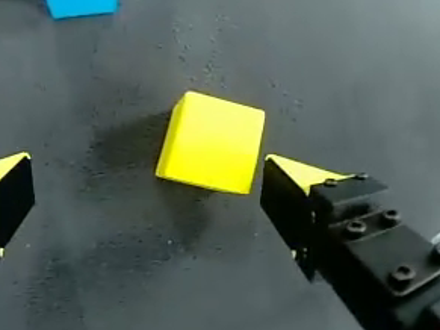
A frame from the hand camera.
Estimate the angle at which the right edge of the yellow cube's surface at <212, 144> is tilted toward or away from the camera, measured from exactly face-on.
Away by 15 deg
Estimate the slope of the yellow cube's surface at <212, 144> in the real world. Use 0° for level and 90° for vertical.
2 deg
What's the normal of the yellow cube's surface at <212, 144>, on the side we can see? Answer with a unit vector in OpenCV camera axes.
[0.29, -0.01, -0.96]
